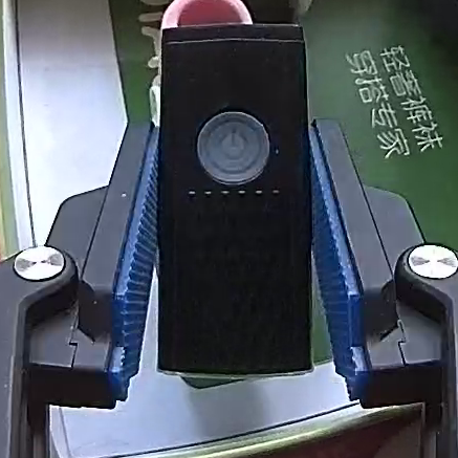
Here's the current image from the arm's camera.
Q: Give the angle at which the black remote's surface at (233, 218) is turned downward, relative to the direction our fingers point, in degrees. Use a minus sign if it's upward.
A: -42
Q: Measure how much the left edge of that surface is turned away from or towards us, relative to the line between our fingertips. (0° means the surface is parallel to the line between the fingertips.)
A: Away from us by 2 degrees
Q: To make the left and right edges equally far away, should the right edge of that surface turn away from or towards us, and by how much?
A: Turn it away from us by 1 degree
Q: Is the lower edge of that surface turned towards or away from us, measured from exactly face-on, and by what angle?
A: Towards us by 5 degrees
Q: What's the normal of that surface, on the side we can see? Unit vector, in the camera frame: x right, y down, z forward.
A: [-0.02, -0.07, -1.00]
